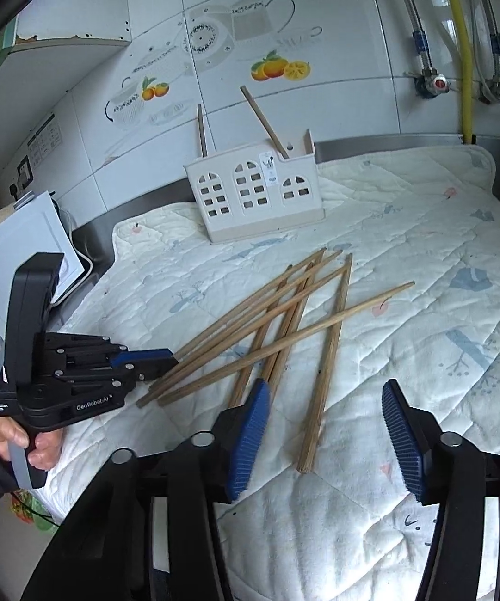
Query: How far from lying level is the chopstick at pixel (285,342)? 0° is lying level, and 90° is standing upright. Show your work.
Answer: Ends: right (413,281); left (158,402)
Axis, left to right (right, down, forward): (0.91, -0.40, 0.05)
Up: (-0.33, -0.78, -0.53)
Result: 1°
